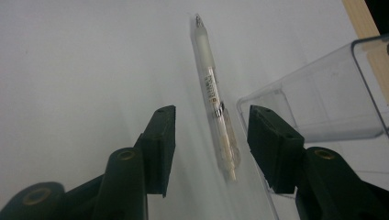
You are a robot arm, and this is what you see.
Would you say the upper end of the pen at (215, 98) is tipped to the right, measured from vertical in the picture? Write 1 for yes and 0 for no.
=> 0
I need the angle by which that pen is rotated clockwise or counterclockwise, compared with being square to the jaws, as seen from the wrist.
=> Counterclockwise by 15 degrees.
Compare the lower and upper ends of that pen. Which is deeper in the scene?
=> The upper end.
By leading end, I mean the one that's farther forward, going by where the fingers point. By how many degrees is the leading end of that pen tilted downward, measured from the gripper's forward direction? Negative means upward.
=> -63
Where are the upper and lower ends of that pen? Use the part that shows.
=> (194, 15) and (236, 179)
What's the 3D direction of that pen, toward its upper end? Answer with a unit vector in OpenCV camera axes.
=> (-0.22, -0.96, 0.15)
